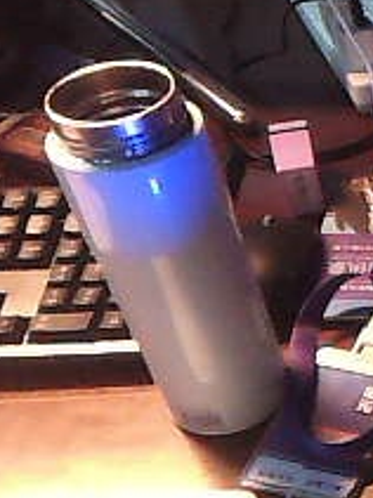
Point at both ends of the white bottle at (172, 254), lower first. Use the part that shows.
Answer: (243, 429) and (95, 64)
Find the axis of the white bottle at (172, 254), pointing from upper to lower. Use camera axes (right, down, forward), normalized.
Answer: (0.27, 0.80, 0.54)
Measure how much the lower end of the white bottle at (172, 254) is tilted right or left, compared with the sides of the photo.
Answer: Right by 22 degrees
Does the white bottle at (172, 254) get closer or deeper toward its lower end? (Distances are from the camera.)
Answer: Deeper
